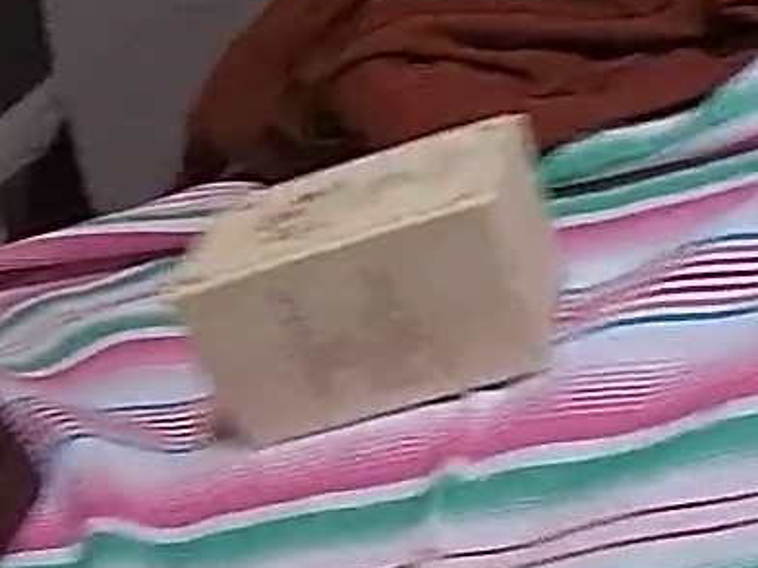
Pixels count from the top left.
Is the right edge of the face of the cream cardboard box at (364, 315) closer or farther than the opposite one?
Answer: closer
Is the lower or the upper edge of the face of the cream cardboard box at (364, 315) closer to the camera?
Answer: the upper edge
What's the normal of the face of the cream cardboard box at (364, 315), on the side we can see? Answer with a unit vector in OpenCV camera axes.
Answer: [-0.22, 0.48, -0.85]
